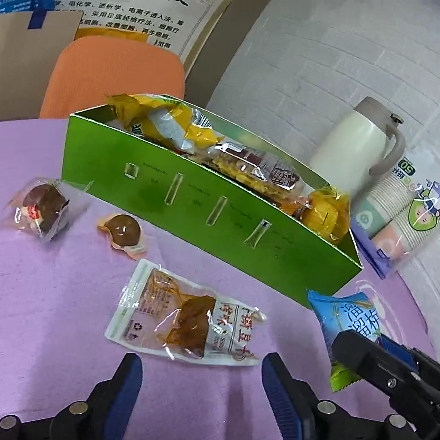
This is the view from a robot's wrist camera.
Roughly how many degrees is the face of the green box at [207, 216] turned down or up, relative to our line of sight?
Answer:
down by 30 degrees
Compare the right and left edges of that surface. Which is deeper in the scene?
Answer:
the left edge
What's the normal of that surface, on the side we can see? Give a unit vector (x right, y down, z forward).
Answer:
x=-0.22, y=0.50, z=-0.84
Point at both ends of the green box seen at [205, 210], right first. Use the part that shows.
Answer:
[344, 297] and [56, 143]
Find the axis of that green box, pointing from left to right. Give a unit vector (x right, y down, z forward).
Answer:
x=0.87, y=0.49, z=0.06
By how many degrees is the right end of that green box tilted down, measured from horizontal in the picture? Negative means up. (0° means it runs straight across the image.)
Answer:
28
